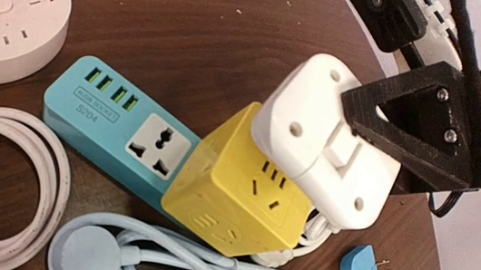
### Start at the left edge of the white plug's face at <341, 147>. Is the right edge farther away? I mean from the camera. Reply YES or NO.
YES

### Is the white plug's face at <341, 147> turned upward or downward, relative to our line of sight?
Up.

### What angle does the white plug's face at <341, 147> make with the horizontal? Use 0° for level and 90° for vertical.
13 deg.

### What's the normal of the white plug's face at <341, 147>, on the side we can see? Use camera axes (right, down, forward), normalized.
x=0.41, y=-0.25, z=-0.88

